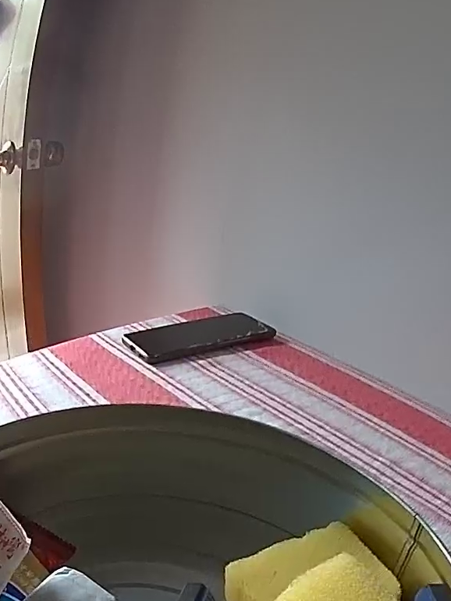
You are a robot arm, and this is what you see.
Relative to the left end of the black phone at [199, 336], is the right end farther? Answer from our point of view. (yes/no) Yes.
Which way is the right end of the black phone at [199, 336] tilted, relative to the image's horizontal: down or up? Up.
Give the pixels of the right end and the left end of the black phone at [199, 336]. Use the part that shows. [274, 323] and [124, 352]
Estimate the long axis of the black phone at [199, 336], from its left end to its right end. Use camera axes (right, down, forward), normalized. (0.85, -0.11, 0.51)
